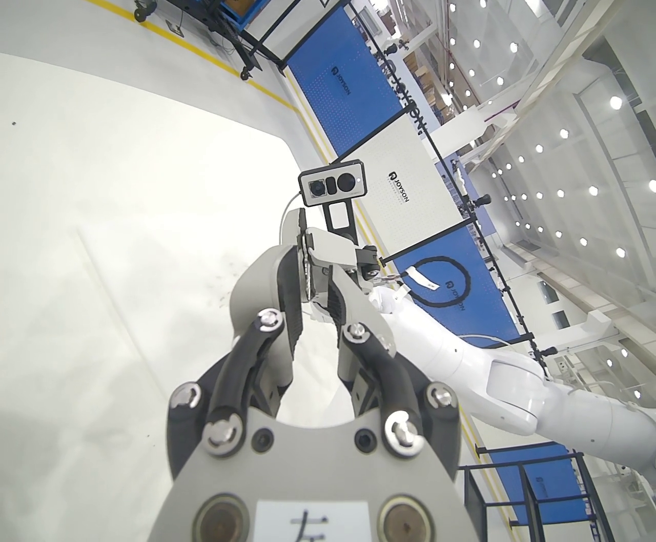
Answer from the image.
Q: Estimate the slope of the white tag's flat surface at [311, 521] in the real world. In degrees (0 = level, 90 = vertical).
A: 51°
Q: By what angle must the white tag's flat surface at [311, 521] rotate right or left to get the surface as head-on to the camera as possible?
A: 0°
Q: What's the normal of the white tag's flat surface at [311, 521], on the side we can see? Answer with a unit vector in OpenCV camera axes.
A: (0.06, -0.64, -0.77)
